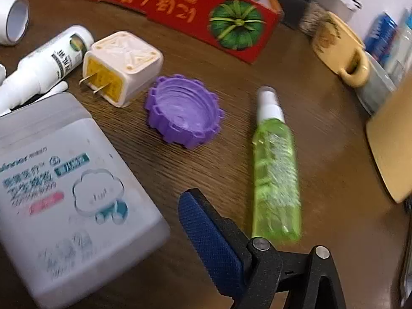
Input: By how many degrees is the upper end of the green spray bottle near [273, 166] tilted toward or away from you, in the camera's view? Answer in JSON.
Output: {"direction": "away", "degrees": 37}
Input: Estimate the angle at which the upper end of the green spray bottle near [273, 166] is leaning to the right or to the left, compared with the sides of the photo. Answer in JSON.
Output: {"direction": "right", "degrees": 1}
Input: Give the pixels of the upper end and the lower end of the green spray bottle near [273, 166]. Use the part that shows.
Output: [267, 86] and [265, 247]
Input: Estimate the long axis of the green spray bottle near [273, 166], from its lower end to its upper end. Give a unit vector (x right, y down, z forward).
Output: (0.14, -0.80, 0.58)
